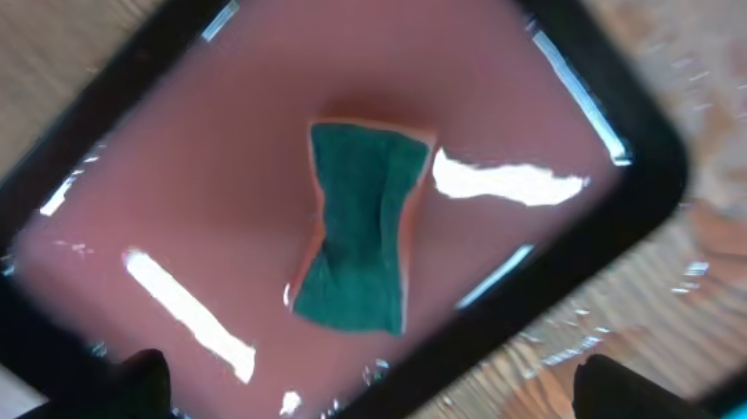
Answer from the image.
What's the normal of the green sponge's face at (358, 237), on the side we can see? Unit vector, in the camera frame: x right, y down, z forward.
[-0.06, 0.32, -0.95]
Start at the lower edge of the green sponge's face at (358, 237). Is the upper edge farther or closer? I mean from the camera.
Closer.
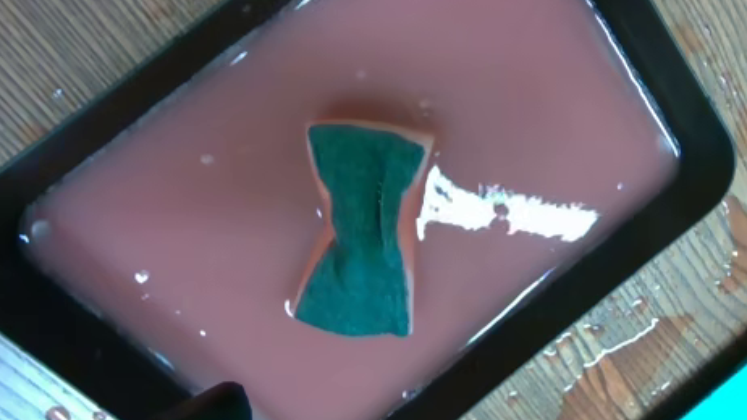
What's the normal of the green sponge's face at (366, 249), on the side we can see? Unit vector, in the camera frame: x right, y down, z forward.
[-0.04, 0.22, -0.98]
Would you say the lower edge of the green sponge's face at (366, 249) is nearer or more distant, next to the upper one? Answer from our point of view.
More distant.
